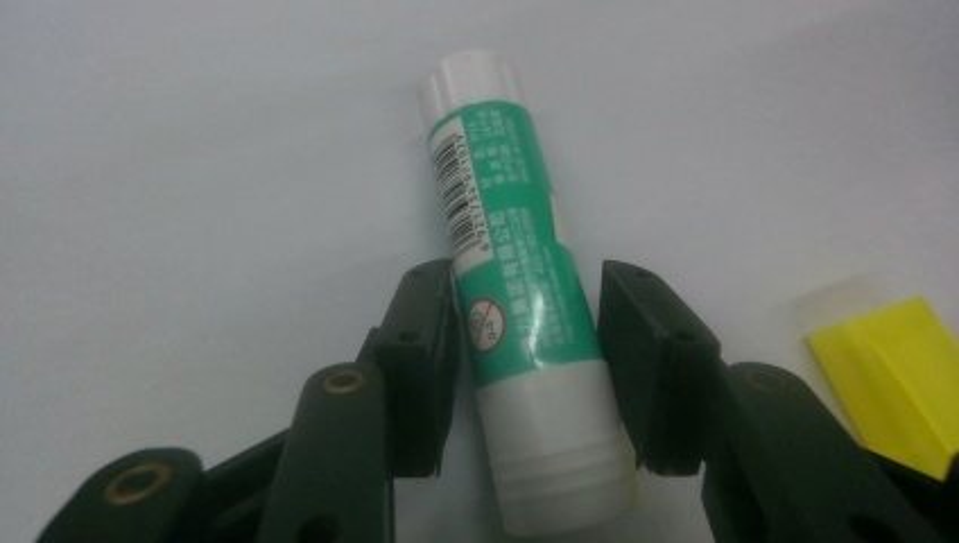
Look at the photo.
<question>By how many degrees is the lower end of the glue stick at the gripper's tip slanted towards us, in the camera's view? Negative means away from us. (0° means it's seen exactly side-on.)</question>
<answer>16</answer>
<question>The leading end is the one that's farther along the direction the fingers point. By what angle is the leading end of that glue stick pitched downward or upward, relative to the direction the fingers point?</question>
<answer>56 degrees up</answer>
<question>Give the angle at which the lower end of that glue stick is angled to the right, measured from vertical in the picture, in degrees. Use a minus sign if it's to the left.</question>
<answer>13</answer>
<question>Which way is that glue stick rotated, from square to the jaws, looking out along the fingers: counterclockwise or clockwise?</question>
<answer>CCW</answer>
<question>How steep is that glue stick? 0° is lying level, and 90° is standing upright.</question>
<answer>3 degrees</answer>
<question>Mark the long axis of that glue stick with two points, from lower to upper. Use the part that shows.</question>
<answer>(573, 530) and (461, 52)</answer>
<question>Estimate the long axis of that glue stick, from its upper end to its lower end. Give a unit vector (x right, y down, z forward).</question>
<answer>(0.20, 0.94, -0.27)</answer>
